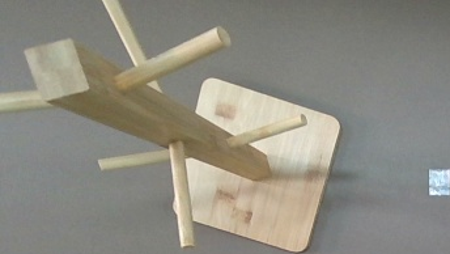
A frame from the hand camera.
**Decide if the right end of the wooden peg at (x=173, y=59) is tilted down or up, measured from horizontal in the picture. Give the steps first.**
Ends: right (x=227, y=34); left (x=117, y=86)
Result: up

